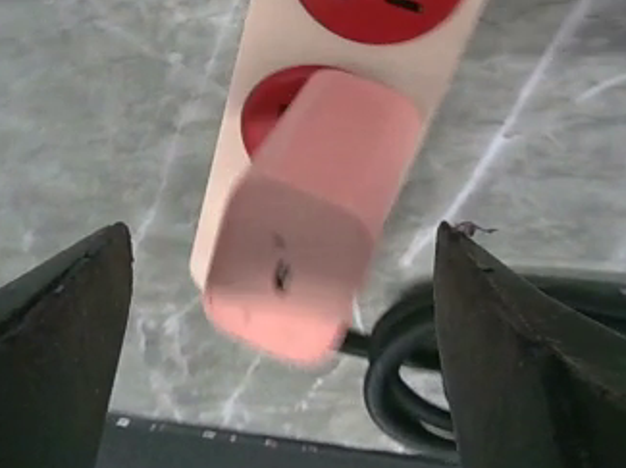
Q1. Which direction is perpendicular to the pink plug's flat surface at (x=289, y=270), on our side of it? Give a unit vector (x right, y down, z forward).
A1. x=-0.19, y=0.52, z=-0.84

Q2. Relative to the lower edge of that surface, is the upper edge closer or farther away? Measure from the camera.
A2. closer

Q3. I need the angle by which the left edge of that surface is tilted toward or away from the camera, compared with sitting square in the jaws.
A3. 11° away from the camera

